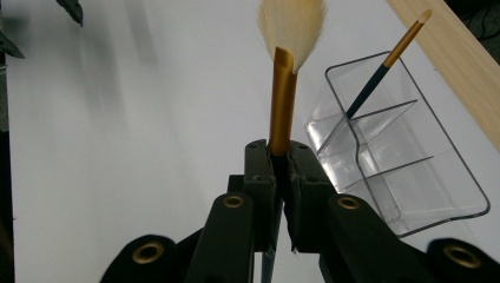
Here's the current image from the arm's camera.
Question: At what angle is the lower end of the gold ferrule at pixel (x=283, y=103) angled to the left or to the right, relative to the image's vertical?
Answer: 3° left

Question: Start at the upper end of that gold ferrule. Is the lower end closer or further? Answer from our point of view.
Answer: further

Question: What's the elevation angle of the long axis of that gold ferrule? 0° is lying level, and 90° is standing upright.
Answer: 48°

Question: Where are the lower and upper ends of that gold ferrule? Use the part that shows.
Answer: (x=280, y=155) and (x=286, y=47)

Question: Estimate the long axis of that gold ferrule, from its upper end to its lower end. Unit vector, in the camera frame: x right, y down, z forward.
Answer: [0.01, 0.88, 0.47]

